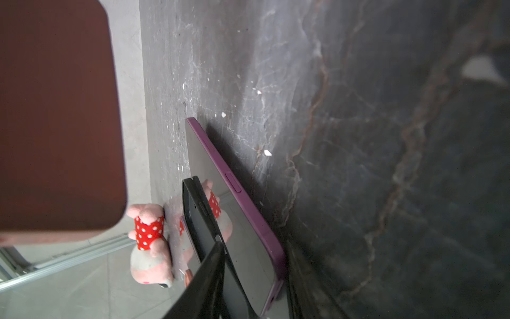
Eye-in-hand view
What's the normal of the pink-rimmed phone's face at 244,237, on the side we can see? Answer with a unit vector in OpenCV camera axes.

[-0.84, 0.19, -0.51]

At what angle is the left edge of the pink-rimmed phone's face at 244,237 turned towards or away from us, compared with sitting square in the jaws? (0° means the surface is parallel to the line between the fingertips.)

away from us by 57°

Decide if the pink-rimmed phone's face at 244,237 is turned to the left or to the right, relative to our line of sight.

to the left

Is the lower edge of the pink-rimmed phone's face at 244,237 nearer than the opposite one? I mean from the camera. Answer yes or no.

no

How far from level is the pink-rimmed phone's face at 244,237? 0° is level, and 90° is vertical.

5°

